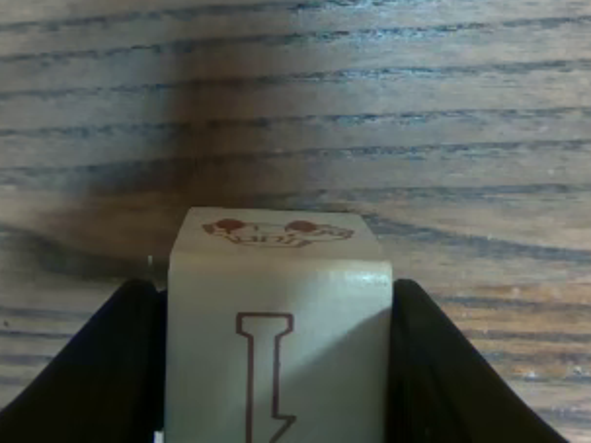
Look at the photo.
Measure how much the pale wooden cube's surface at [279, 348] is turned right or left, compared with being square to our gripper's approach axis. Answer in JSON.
{"direction": "right", "degrees": 2}
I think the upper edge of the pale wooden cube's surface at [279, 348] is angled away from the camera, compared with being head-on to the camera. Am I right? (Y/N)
N
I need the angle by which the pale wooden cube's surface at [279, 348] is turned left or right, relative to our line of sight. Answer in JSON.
{"direction": "right", "degrees": 4}
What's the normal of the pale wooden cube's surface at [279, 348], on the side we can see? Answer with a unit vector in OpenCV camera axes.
[0.09, 0.20, -0.98]
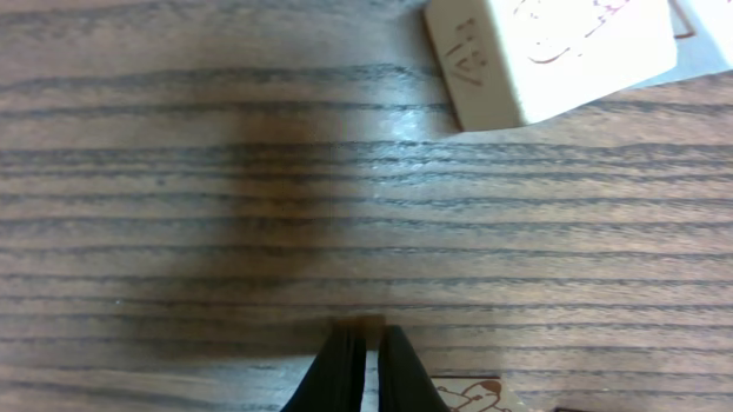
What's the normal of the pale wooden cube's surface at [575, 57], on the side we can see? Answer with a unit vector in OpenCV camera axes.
[0.13, 0.18, -0.98]
